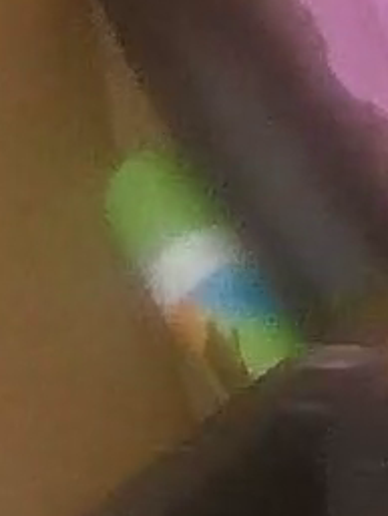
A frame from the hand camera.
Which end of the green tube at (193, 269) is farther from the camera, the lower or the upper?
upper
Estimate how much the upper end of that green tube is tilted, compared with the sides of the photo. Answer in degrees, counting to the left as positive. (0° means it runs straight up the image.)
32
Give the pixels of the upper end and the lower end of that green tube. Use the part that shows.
(125, 154) and (265, 381)
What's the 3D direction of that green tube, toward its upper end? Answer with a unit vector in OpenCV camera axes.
x=-0.52, y=-0.79, z=0.33
